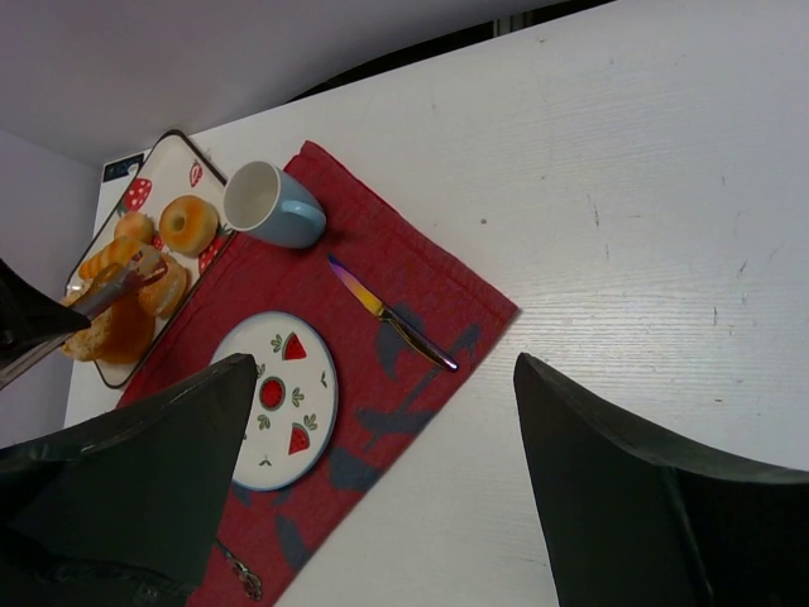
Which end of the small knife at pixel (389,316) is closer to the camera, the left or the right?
Right
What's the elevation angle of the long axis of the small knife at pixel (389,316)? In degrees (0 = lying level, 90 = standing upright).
0 deg
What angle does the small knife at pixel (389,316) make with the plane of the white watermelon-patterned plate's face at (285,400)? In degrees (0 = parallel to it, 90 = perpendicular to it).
1 deg
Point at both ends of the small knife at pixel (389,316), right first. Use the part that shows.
(455,371) and (324,260)
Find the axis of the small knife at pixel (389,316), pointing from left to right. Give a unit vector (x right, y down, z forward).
[0.69, 0.56, -0.47]
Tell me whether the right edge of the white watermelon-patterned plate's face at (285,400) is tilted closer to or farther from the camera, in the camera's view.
Closer
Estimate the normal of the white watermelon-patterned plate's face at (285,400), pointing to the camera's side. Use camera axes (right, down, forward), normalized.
[-0.47, -0.19, -0.87]
